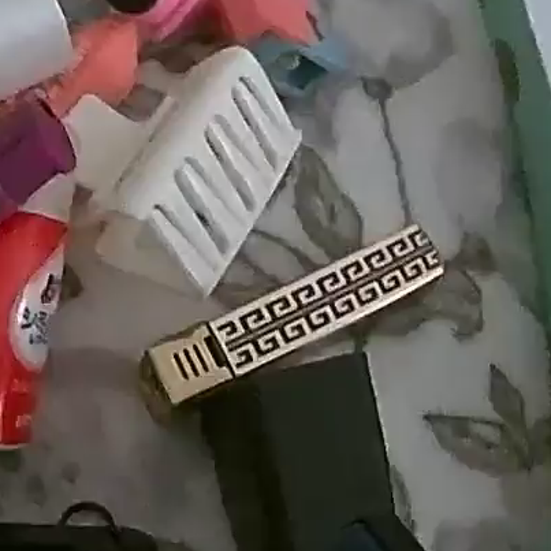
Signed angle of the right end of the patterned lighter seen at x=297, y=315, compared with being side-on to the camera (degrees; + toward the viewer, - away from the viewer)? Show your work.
Ends: right x=435, y=245; left x=155, y=381
Axis, left to right (right, down, forward): x=0.84, y=-0.38, z=0.39
Result: -24

